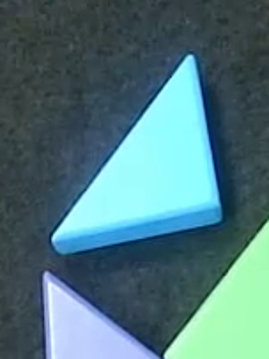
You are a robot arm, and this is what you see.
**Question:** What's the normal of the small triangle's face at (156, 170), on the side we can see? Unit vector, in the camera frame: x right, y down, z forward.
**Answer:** [-0.21, -0.47, -0.86]

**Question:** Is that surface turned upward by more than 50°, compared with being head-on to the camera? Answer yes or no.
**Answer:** No

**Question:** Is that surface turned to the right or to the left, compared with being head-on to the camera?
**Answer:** Left

